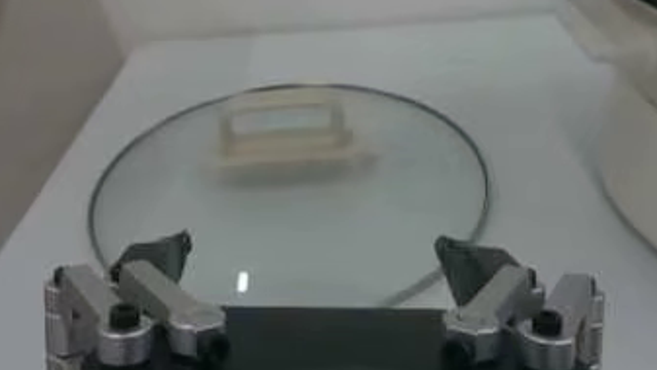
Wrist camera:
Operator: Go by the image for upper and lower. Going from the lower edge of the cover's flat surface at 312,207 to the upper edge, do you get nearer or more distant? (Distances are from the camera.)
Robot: more distant
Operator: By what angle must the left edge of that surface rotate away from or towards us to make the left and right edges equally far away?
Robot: turn it towards us by 7 degrees
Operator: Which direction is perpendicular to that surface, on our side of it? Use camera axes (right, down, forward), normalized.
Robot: x=-0.06, y=-0.79, z=-0.61
